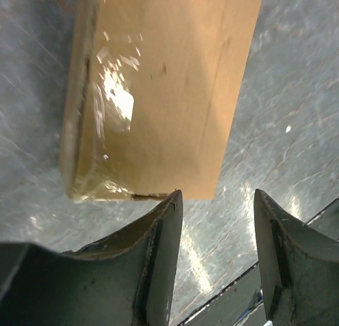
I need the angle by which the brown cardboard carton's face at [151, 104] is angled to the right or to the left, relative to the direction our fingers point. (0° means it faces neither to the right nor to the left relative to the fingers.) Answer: Right by 38°.
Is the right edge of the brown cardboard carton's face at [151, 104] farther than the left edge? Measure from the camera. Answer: Yes.
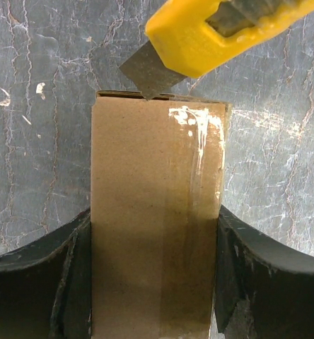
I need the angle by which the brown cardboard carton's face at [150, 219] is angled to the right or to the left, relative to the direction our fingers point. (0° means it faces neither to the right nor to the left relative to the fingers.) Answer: Right by 5°.
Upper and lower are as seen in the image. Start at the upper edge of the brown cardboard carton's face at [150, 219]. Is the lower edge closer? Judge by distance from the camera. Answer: No.
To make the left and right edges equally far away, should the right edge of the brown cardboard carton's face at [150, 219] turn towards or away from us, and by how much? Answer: Turn it towards us by 2°.
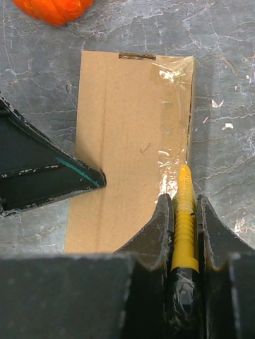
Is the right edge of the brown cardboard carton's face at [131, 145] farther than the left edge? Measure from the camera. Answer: No.
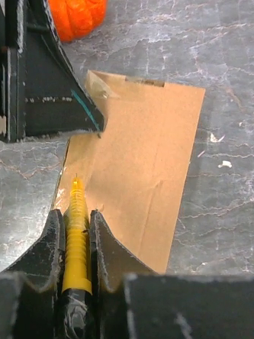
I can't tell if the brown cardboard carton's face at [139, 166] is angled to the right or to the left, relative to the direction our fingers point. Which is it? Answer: Left.
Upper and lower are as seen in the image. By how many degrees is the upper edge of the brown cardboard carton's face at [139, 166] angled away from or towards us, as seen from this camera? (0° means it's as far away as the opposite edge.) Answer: Towards by 4°.
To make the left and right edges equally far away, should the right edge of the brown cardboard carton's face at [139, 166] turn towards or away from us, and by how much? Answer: Turn it away from us by 3°.
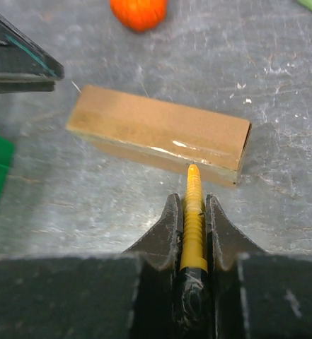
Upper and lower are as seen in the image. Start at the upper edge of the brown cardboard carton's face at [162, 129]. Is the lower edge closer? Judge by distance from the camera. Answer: Yes.
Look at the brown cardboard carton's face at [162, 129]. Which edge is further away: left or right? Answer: Left.
